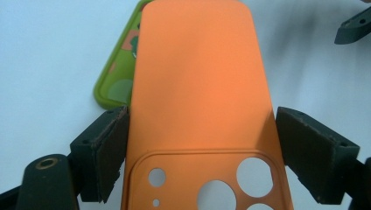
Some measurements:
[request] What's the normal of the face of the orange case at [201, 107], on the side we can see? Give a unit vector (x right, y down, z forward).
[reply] [0.02, -0.41, -0.91]
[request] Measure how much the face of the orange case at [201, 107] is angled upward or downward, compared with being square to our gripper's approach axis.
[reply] Up by 42°.
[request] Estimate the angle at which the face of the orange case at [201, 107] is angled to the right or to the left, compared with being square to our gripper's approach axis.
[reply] Right by 2°.
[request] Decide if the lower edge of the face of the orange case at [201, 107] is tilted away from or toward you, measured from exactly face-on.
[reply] Toward.
